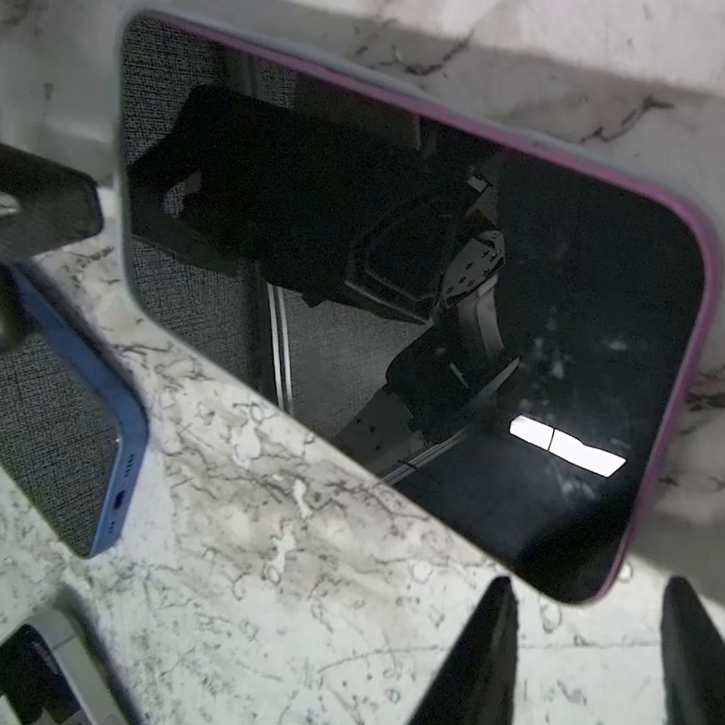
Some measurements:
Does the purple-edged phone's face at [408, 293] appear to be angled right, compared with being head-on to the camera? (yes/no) No.
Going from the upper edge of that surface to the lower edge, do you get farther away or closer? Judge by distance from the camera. Farther away.
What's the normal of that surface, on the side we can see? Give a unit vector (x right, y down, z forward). x=-0.72, y=0.27, z=-0.64
